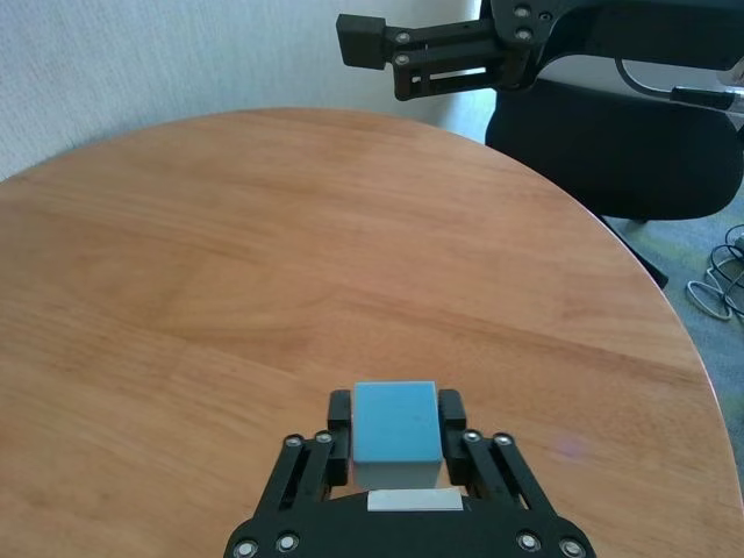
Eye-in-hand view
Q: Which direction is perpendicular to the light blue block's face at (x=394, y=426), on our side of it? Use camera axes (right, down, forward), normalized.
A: (-0.05, -0.72, -0.70)
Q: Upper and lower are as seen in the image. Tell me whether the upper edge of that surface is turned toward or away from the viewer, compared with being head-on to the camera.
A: Away from the viewer
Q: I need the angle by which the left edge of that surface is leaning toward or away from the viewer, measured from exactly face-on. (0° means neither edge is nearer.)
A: 1 degree away from the viewer
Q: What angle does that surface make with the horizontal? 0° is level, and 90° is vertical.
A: 4 degrees
